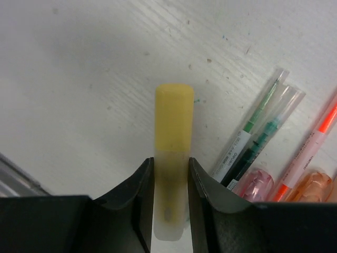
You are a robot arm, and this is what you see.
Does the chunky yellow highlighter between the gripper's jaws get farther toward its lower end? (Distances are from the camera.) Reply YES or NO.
YES
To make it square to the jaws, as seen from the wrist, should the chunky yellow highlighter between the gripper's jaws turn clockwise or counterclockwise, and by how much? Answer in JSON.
{"turn": "CCW", "degrees": 2}
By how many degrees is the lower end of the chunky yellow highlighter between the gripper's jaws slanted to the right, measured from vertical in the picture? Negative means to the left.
-2
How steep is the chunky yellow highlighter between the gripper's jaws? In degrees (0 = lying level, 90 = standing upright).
3°
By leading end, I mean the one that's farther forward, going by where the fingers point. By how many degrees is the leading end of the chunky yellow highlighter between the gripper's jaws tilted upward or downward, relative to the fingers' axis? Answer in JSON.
{"direction": "up", "degrees": 54}
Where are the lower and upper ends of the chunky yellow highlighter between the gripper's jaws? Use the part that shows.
x=169, y=240 and x=174, y=83
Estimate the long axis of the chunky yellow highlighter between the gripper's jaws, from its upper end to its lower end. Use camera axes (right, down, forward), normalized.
(-0.03, 0.97, 0.23)
